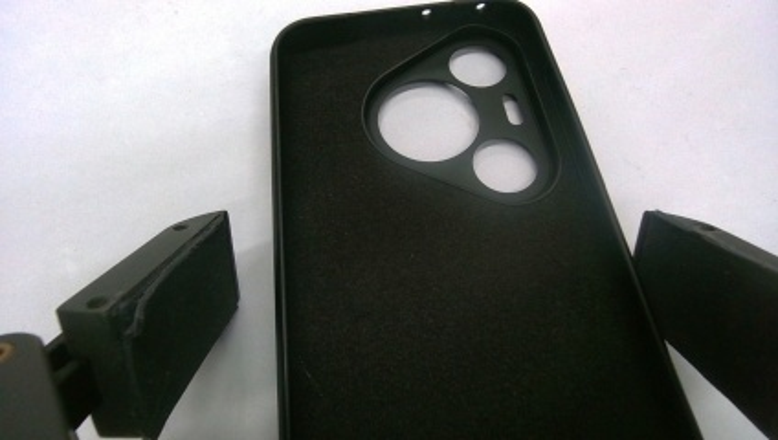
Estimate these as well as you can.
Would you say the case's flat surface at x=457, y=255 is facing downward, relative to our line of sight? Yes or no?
no
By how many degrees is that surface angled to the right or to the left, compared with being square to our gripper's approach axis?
to the left by 1°
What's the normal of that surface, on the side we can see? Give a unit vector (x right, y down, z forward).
(-0.02, -0.41, -0.91)
